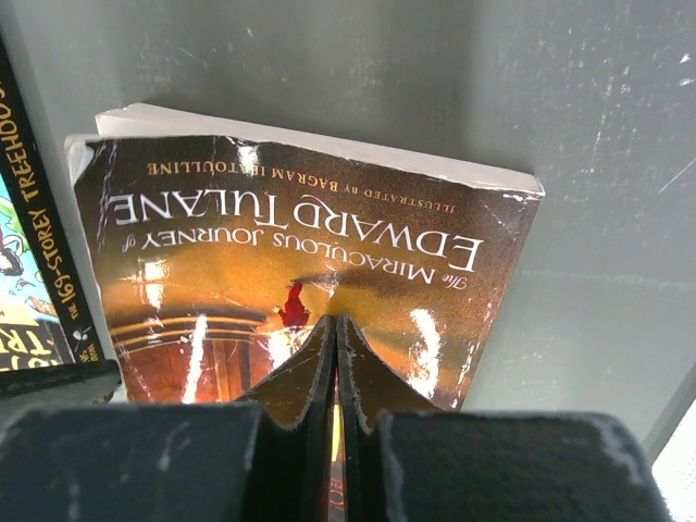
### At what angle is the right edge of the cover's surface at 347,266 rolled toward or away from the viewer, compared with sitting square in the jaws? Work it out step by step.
Normal (right, down, forward): [-0.21, 0.52, -0.83]
Line between the fingertips: [1.00, 0.01, 0.01]
Result: Toward by 13 deg

